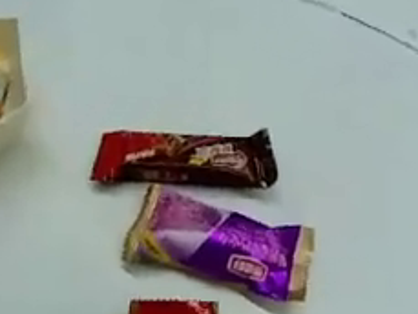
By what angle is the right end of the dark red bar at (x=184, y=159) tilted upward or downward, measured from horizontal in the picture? Downward by 4°
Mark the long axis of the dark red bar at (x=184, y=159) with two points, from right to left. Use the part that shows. (x=277, y=166) and (x=90, y=154)
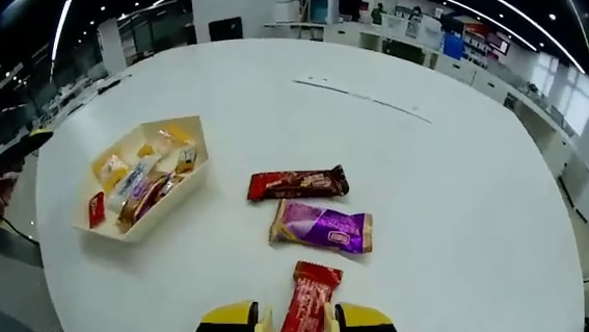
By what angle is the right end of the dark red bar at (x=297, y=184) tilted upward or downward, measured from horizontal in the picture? Upward by 2°
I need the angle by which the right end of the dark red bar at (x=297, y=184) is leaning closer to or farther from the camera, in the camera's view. 0°
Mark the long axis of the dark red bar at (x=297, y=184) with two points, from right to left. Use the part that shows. (x=348, y=183) and (x=246, y=186)
